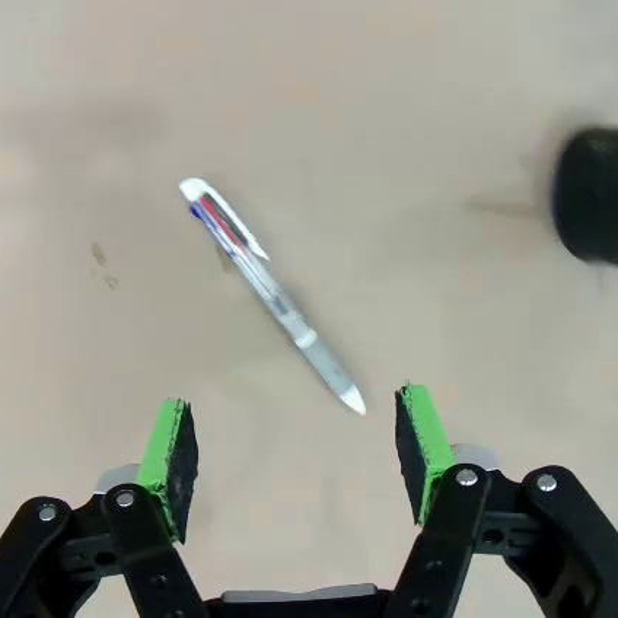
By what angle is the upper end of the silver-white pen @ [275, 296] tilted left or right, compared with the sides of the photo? 36 degrees left
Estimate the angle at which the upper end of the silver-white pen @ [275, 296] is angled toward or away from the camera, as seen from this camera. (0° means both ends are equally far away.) 16 degrees toward
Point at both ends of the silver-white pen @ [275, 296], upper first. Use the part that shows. [187, 177] and [362, 415]
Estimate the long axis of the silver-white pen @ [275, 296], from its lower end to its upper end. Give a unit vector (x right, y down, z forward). (-0.55, -0.77, -0.32)
